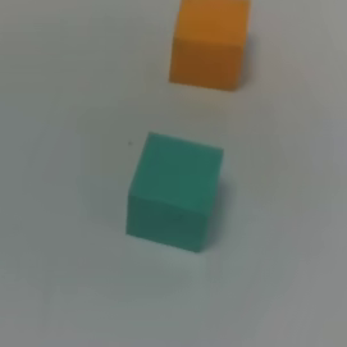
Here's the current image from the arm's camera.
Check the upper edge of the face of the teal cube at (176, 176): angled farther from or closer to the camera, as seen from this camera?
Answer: farther from the camera
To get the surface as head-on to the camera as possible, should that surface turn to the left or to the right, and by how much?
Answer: turn it 5° to the left
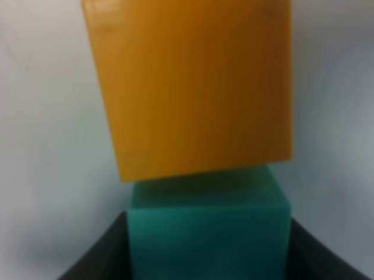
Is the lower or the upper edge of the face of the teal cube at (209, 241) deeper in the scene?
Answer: the lower edge
